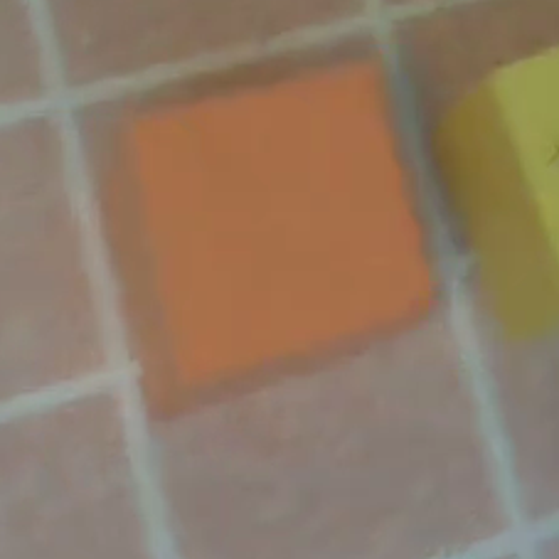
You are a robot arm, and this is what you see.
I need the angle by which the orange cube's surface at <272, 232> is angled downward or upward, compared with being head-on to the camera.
up by 10 degrees
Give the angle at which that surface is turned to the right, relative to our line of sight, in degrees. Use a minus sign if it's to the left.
7
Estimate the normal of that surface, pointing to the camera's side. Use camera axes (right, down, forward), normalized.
[0.12, -0.15, -0.98]
